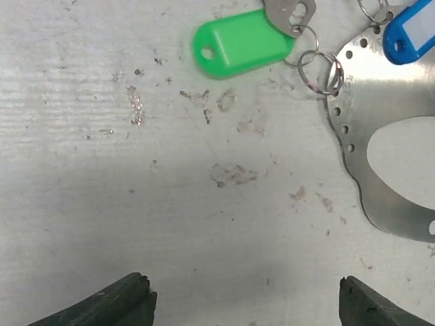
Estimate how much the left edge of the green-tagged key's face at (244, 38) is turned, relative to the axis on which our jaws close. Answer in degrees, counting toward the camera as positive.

23

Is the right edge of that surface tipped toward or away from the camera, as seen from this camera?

away

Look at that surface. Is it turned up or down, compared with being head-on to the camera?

up

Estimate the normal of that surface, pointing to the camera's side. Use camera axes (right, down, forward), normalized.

x=0.30, y=-0.08, z=-0.95

